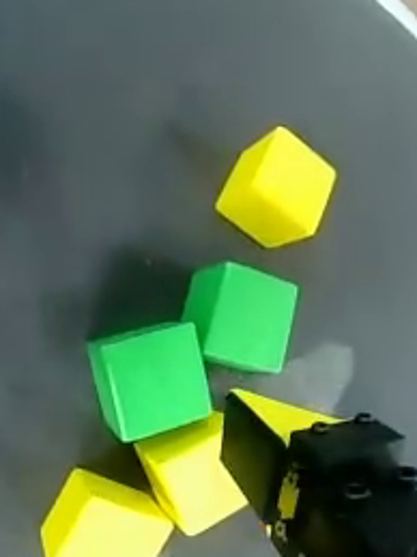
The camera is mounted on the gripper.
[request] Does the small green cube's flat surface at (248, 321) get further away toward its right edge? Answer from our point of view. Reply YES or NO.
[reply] YES
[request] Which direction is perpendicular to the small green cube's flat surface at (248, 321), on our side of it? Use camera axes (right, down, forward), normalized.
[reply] [0.42, -0.09, -0.90]
